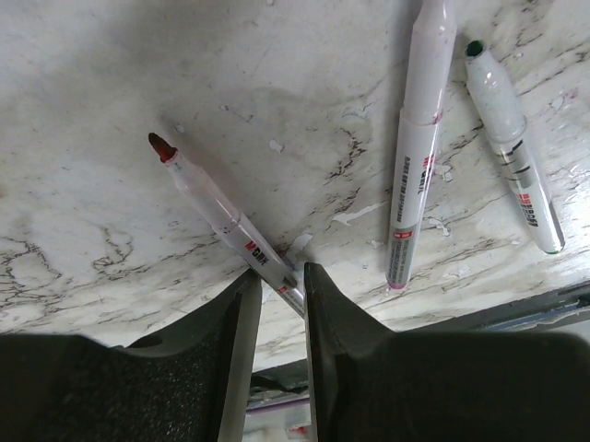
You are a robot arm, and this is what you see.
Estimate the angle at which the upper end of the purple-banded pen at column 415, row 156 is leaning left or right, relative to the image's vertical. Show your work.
Ends: upper column 439, row 0; lower column 395, row 289
Result: 9 deg right
